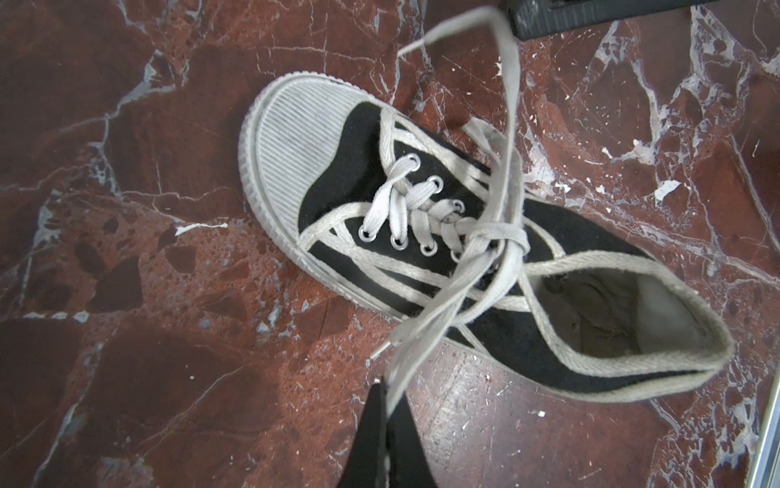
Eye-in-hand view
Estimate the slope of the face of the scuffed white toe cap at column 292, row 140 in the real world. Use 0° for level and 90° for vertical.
3 deg
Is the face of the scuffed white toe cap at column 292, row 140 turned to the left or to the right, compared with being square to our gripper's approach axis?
right
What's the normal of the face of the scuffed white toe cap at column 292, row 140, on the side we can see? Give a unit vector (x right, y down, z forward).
[0.15, -0.05, -0.99]
